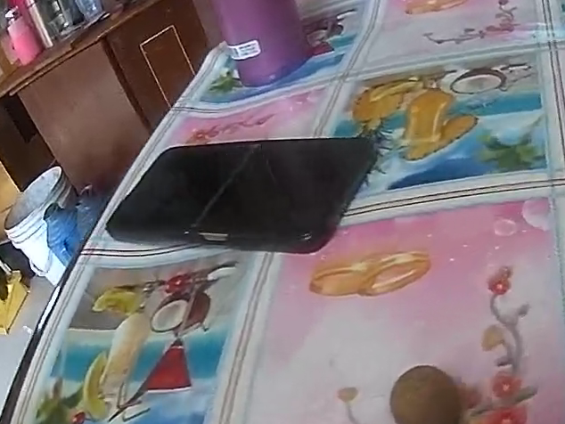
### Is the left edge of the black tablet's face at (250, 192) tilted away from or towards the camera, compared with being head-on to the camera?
Away from the camera.

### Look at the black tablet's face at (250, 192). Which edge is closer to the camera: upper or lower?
The lower edge.

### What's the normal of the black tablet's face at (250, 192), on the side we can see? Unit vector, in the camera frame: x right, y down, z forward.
(-0.38, -0.71, -0.60)

